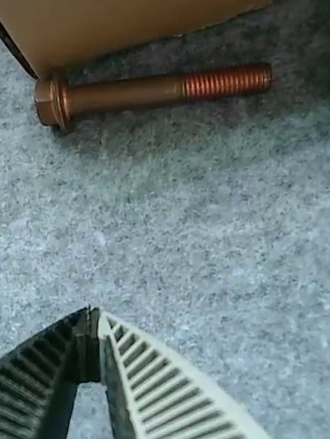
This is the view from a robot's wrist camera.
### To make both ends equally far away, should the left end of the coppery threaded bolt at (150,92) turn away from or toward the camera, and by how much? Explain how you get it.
Ends: left (35,106); right (272,76)
Axis, right to left (right, down, forward): (-1.00, 0.10, -0.01)
Result: 0 deg

